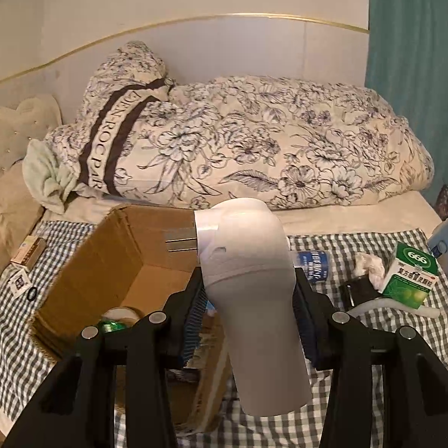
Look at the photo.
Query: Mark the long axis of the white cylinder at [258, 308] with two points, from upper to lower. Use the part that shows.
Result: [239, 198] and [277, 415]
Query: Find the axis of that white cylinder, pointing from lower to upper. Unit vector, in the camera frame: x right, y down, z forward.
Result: x=-0.15, y=-0.97, z=0.21
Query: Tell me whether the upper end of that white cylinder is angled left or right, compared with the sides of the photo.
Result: left
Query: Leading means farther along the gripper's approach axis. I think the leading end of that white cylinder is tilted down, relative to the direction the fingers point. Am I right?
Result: nope
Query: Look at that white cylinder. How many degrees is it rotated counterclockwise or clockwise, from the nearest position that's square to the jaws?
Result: counterclockwise by 11°
